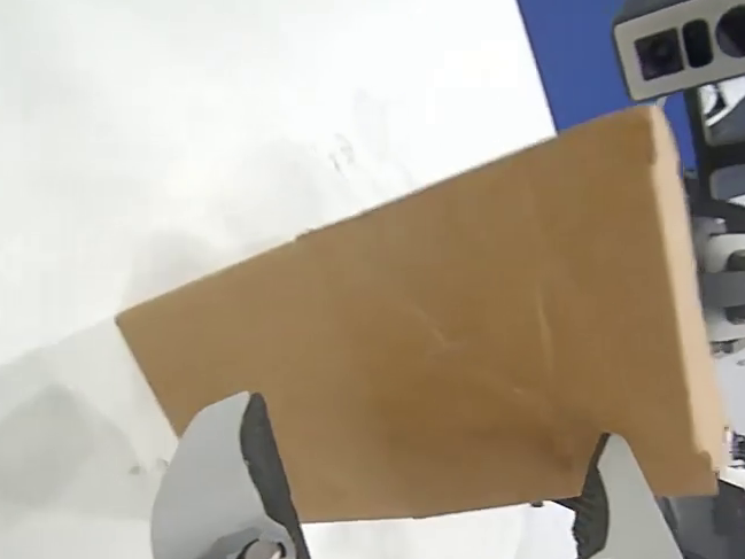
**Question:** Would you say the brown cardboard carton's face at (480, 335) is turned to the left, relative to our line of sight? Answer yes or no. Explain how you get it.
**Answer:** Normal (right, down, forward): (-0.44, 0.22, -0.87)
Result: Yes

